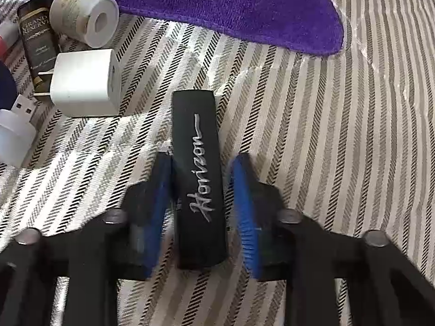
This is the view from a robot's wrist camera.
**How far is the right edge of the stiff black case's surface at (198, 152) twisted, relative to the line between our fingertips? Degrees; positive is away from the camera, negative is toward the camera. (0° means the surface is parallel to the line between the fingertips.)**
1

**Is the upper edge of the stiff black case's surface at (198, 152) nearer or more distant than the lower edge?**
More distant.

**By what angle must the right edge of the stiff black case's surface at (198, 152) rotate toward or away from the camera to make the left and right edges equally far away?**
0 deg.

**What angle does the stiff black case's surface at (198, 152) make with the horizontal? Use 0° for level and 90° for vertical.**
3 deg.

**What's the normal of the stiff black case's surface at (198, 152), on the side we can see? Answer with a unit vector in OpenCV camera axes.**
x=0.07, y=-0.31, z=-0.95

